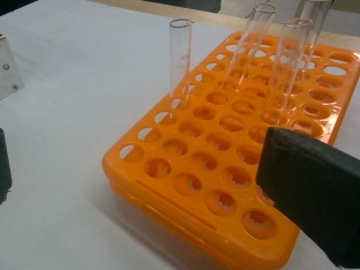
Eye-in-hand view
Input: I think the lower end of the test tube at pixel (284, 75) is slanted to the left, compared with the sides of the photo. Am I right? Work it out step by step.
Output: Ends: lower (273, 125); upper (297, 18)
Result: Yes
